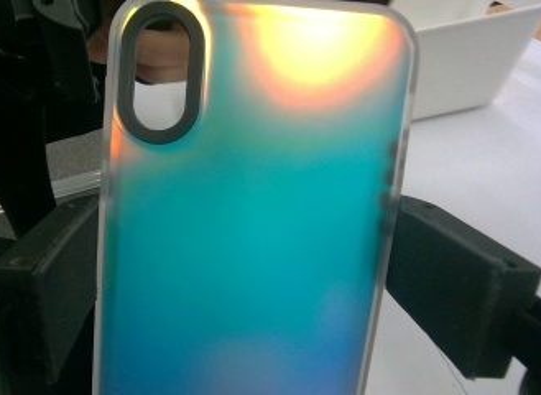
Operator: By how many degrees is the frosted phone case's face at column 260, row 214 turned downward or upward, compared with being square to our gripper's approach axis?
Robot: 11 deg up
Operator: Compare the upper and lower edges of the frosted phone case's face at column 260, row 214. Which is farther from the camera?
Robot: Lower
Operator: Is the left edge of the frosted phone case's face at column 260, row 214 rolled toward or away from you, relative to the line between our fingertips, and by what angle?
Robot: 0 deg
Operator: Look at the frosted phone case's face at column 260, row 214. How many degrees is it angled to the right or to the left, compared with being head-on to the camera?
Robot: 8 deg right
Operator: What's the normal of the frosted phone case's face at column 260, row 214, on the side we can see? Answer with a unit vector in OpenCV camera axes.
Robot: (0.17, 0.13, -0.98)
